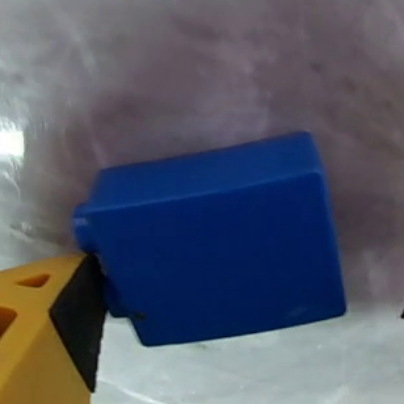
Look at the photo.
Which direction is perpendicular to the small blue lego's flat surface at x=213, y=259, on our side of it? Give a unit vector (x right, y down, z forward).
[-0.05, 0.46, -0.88]
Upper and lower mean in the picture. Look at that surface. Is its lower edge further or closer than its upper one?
Further
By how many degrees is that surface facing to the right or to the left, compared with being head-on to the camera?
2 degrees left
